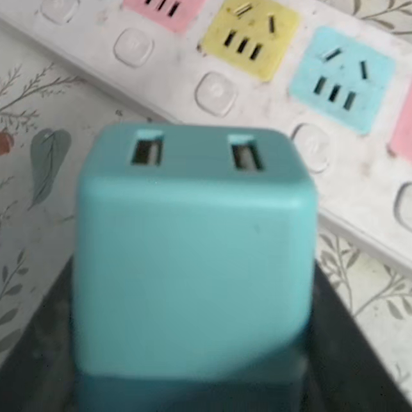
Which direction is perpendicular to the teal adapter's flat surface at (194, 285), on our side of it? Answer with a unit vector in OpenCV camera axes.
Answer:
(0.03, 0.46, -0.89)
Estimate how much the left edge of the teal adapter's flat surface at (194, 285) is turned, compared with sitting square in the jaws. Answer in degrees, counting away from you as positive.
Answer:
1
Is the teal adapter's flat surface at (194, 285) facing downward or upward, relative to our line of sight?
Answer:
down
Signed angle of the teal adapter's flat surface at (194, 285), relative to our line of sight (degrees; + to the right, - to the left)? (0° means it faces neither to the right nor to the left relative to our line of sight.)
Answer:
0
